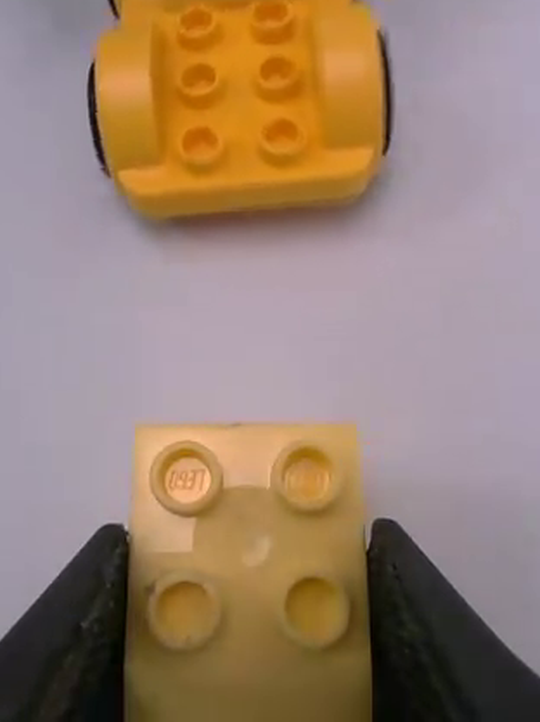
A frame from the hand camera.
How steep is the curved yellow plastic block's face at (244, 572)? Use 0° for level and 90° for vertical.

6°.

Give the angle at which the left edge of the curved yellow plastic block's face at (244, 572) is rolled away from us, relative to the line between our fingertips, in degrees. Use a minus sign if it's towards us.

-1

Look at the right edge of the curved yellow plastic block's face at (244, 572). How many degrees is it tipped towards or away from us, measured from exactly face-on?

0°.

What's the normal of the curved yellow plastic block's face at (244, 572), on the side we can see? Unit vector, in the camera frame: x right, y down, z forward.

x=0.03, y=-0.27, z=-0.96

